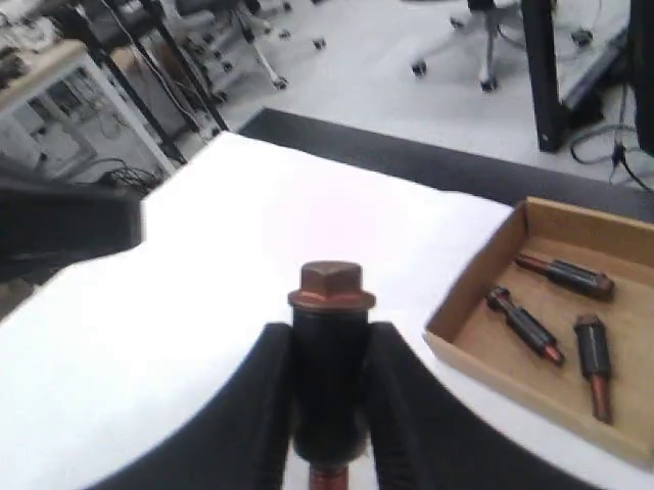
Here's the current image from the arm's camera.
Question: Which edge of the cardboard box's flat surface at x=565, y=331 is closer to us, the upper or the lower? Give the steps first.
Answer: Normal (right, down, forward): x=-0.35, y=-0.66, z=-0.66
Result: the lower edge

